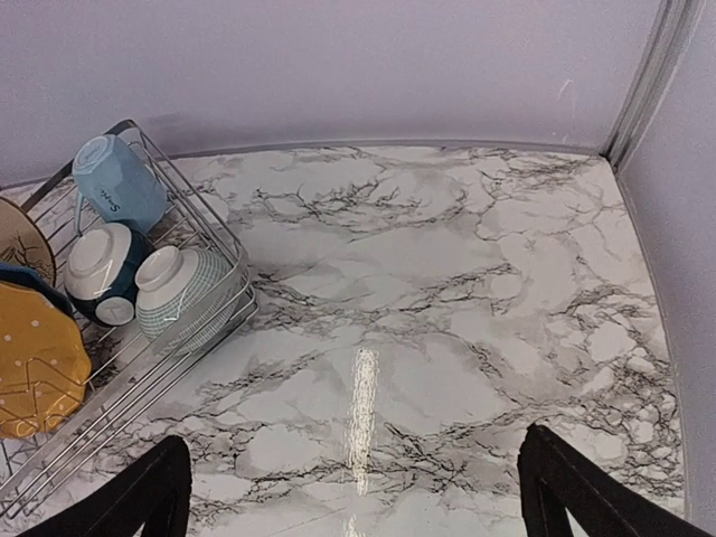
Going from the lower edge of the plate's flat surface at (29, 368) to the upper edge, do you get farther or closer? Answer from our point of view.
Closer.
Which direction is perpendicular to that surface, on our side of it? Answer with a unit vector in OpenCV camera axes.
(0.70, 0.42, -0.58)
